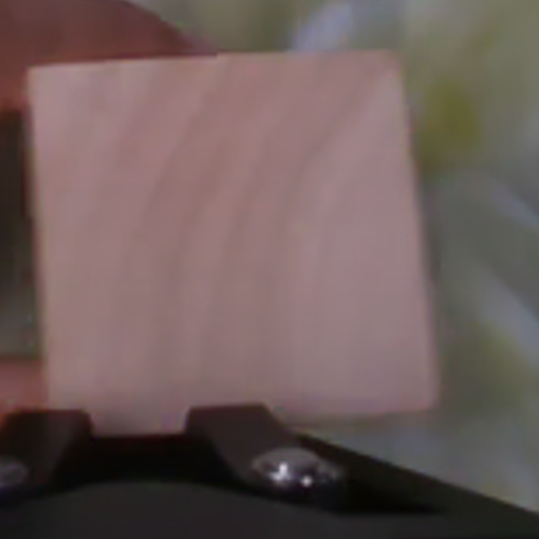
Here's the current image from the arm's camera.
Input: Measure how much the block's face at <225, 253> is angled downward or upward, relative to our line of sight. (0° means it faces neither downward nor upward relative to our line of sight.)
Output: 1 deg upward
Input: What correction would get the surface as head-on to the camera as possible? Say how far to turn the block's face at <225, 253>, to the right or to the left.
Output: turn it 7 deg to the left
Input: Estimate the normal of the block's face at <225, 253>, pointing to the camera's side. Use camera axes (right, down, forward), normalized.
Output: (0.14, -0.01, -0.99)
